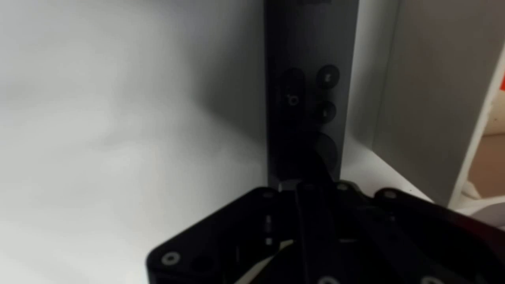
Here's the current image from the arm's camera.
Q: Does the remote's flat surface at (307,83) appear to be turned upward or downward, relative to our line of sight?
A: downward
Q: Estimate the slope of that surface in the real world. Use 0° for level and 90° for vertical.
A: 3°
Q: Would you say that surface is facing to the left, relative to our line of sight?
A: no
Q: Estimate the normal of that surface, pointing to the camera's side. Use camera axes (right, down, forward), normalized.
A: x=0.18, y=0.39, z=-0.90
